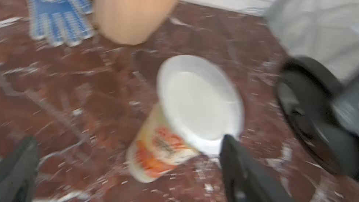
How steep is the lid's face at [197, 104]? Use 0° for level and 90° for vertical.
1 deg
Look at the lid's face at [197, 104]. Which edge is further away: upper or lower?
the upper edge
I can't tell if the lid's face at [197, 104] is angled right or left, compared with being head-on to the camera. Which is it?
right
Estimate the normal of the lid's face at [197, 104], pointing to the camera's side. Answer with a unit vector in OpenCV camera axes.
(0.51, -0.49, -0.71)
